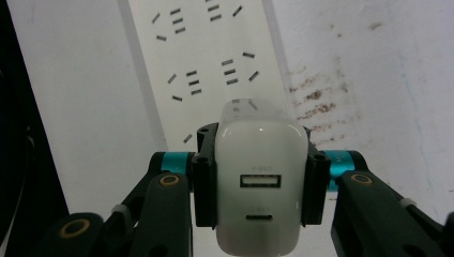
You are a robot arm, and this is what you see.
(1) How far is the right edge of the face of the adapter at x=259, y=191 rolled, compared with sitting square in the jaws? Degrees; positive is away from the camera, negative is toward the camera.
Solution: -1
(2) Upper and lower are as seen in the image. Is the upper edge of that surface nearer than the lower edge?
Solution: yes
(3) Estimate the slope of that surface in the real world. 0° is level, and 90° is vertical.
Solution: 13 degrees
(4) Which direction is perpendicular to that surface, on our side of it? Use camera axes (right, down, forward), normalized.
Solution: [-0.02, 0.23, -0.97]
